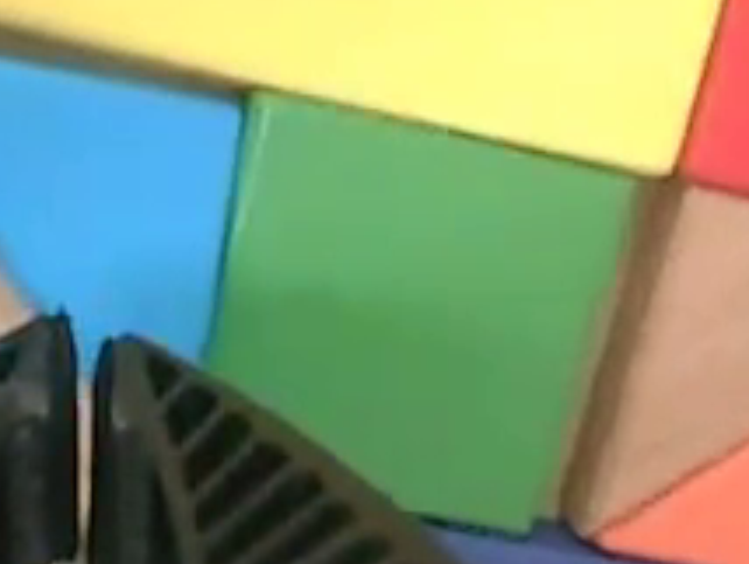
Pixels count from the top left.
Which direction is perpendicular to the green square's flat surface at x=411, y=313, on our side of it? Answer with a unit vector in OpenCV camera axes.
x=0.18, y=0.29, z=-0.94
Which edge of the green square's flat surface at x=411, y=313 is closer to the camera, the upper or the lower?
the upper edge
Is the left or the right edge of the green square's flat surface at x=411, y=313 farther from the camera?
the right edge
